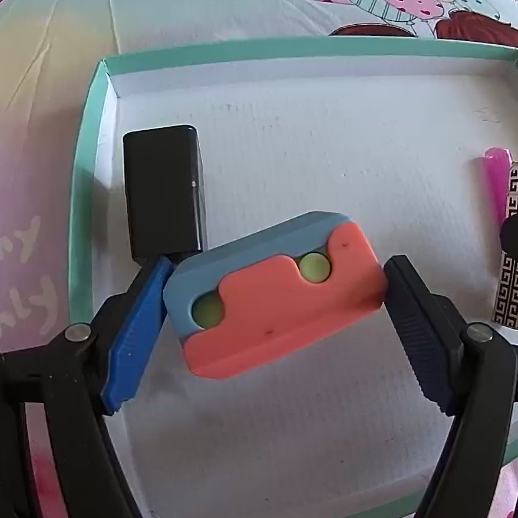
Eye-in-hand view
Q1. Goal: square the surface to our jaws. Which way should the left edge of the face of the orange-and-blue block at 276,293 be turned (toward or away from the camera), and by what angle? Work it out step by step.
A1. Normal (right, down, forward): x=0.02, y=-0.27, z=-0.96
Line between the fingertips: x=1.00, y=0.01, z=-0.03
Result: turn it 3 deg away from the camera

